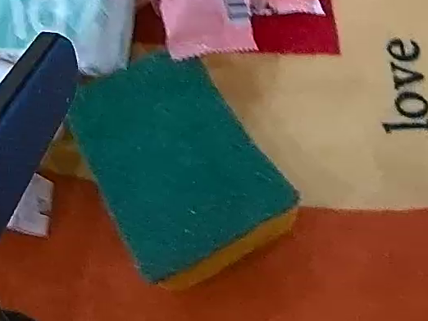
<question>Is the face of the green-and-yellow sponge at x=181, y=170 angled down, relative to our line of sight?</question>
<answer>No.</answer>
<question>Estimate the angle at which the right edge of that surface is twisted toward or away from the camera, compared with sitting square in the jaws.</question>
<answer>2° toward the camera.</answer>
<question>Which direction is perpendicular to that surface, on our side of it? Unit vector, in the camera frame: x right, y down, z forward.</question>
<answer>x=-0.13, y=-0.33, z=-0.94</answer>
